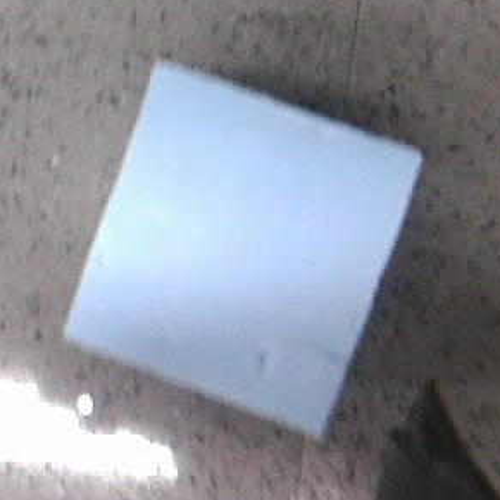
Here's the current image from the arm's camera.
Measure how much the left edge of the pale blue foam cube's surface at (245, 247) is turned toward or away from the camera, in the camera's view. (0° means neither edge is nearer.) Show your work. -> Normal (right, down, forward): (0.06, -0.04, -1.00)
Result: Toward the camera by 3 degrees
